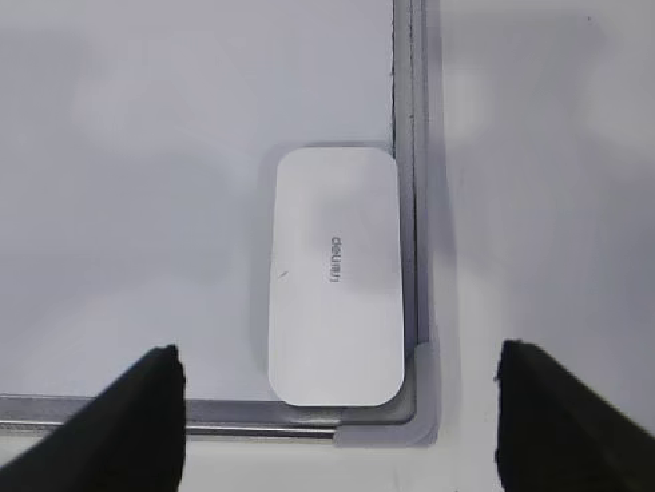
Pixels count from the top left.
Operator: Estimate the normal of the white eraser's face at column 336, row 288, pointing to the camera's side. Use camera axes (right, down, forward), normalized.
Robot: (-0.08, -0.46, -0.89)
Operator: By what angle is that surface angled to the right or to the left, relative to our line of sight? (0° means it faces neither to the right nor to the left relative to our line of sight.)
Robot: 4 degrees left.
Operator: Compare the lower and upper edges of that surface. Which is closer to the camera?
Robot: Lower.
